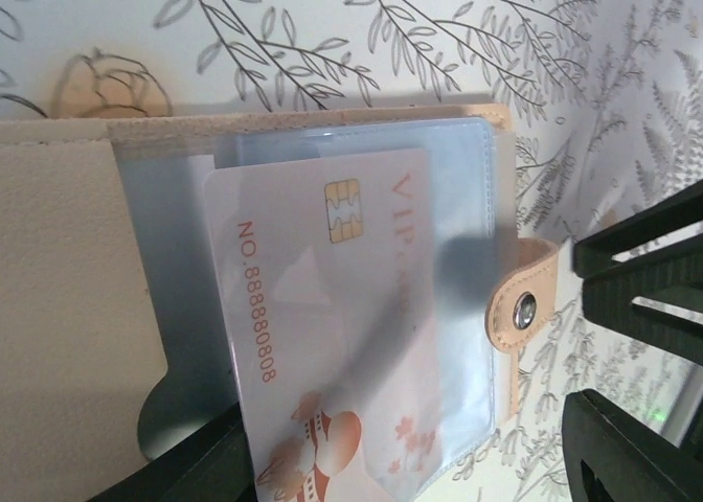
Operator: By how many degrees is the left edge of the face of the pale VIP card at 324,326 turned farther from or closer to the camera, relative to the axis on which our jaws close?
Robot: 49 deg closer.
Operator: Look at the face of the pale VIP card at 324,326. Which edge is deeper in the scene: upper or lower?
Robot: Lower.
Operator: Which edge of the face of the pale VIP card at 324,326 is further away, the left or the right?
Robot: Right.
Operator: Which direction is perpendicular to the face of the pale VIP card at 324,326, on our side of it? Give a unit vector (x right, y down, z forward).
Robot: (0.64, 0.12, -0.76)
